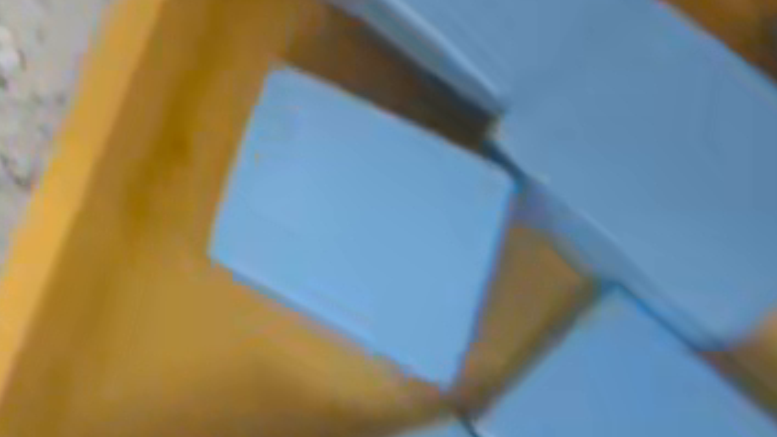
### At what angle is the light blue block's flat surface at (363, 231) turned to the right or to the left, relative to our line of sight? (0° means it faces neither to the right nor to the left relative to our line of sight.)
6° to the right.

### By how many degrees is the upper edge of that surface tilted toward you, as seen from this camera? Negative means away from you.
-5

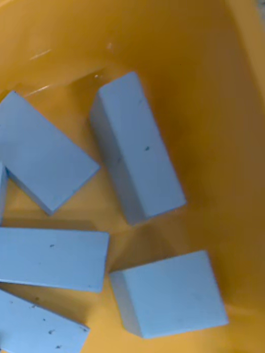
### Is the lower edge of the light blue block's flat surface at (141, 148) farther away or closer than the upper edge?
Closer.

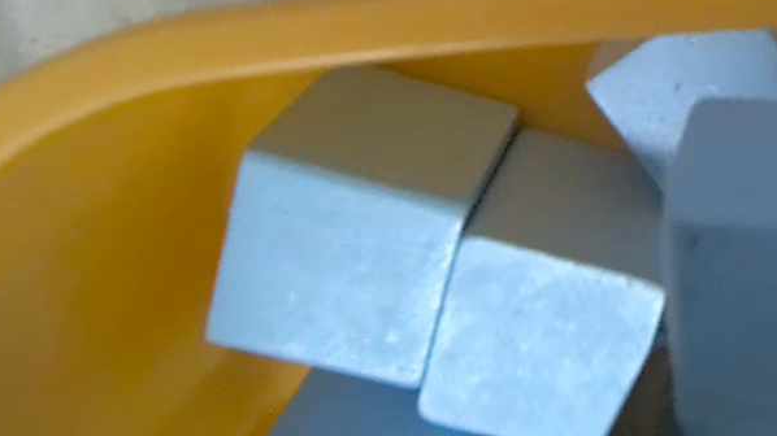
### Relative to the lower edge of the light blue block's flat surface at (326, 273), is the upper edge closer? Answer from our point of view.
Yes.

